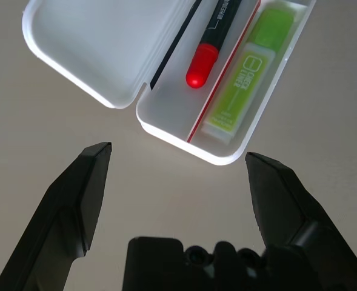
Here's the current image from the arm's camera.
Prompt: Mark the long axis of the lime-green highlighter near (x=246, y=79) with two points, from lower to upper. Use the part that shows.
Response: (x=216, y=138) and (x=281, y=8)

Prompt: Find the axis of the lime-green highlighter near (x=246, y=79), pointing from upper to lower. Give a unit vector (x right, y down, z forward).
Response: (-0.45, 0.88, -0.14)

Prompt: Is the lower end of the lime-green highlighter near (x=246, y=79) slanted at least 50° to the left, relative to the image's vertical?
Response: no

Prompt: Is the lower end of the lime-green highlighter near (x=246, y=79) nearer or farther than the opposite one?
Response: nearer

